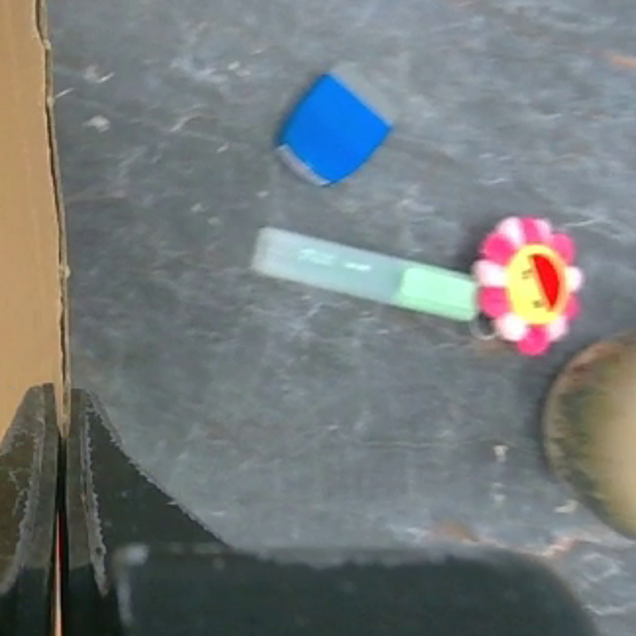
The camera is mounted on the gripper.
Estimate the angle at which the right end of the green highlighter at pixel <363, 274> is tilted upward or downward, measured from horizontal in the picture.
downward by 14°
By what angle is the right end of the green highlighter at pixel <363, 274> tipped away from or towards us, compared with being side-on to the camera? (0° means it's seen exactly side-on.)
away from us by 21°
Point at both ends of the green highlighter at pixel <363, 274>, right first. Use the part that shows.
<480, 303> and <255, 247>
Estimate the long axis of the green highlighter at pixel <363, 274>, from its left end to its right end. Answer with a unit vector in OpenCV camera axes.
(0.92, 0.23, 0.32)
